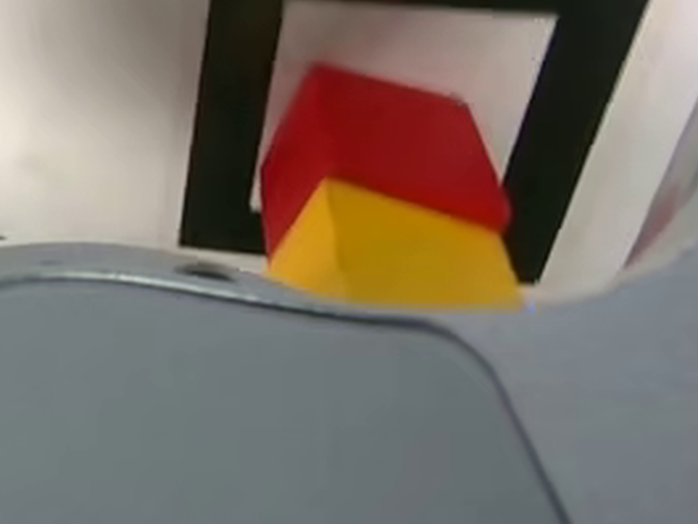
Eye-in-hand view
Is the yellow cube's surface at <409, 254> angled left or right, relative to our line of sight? right
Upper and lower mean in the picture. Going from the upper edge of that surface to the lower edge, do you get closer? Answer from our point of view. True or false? true
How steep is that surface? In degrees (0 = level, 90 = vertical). 82 degrees
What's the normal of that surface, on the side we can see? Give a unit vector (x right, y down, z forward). x=0.41, y=-0.55, z=-0.73
